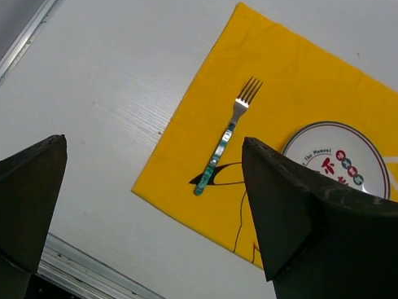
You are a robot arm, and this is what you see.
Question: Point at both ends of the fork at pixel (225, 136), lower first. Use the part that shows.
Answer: (196, 195) and (254, 77)

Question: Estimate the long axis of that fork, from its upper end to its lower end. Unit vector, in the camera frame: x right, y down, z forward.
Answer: [-0.45, 0.87, -0.21]

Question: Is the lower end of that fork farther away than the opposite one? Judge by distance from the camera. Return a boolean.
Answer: false

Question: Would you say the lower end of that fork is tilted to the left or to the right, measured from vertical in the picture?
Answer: left

